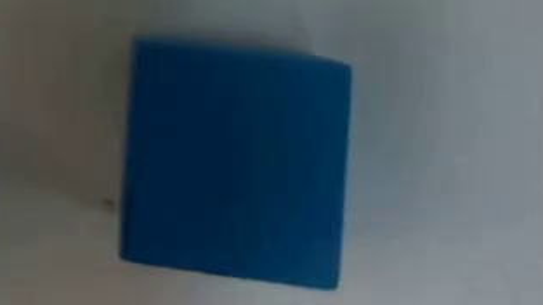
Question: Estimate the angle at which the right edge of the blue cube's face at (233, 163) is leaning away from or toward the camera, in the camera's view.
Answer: away by 5 degrees

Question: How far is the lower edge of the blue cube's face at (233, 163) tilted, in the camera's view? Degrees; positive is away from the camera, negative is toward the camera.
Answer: 8

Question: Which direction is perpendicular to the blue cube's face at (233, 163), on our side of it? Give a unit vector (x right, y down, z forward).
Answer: x=0.12, y=0.12, z=-0.99

